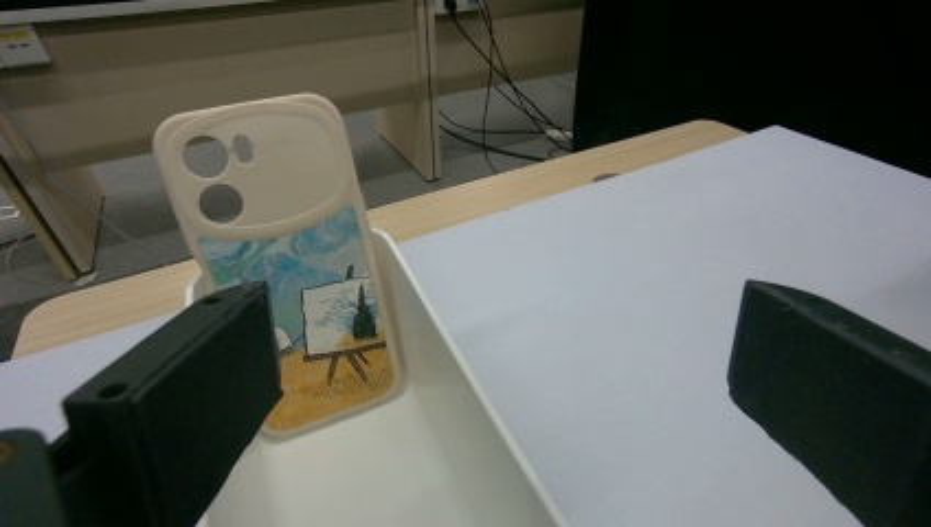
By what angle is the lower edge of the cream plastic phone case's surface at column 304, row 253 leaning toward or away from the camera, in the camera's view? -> 15° away
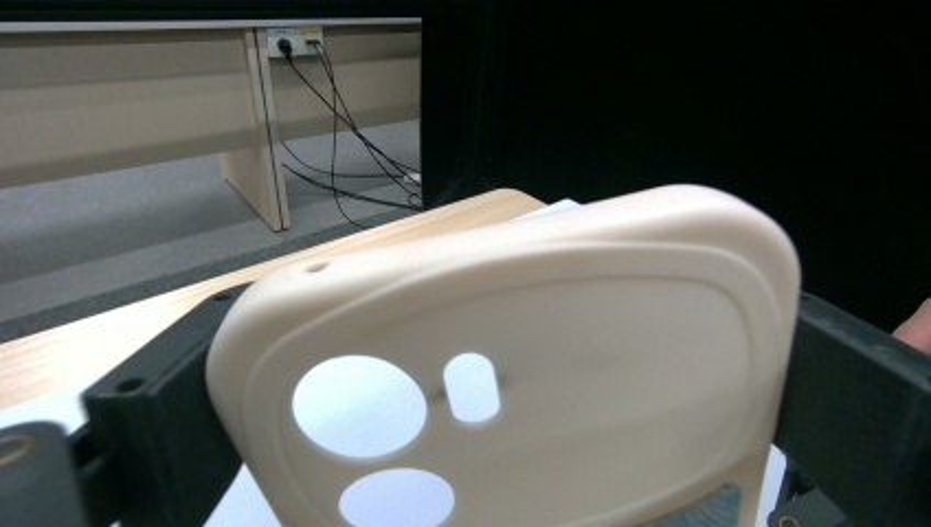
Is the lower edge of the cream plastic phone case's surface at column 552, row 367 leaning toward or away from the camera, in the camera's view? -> away
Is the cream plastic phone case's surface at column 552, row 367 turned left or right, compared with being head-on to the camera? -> right
